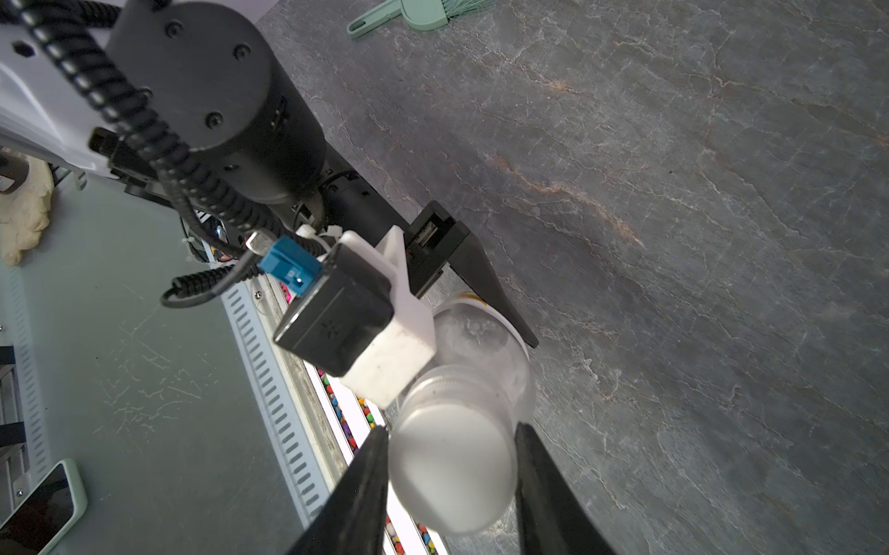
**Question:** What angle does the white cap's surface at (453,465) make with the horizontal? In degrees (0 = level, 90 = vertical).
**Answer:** 17 degrees.

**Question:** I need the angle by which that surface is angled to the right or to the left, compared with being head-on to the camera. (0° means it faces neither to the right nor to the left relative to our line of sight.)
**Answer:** 5 degrees left.

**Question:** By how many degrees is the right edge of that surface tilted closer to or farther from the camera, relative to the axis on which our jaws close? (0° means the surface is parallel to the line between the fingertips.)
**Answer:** 5 degrees closer.

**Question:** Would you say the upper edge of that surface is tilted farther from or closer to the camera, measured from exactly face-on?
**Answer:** Closer.

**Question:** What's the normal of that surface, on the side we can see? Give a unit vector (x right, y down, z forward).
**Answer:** [-0.10, 0.08, -0.99]

